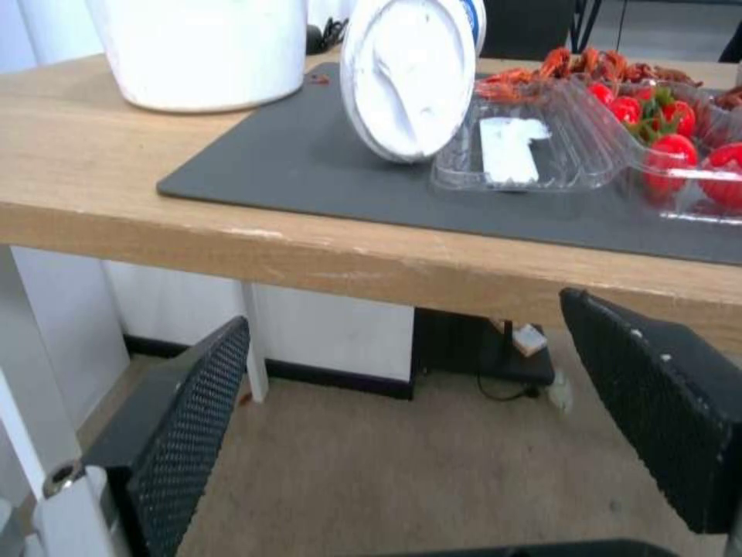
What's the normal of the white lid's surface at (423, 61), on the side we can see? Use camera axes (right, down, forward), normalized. x=0.04, y=0.40, z=-0.92
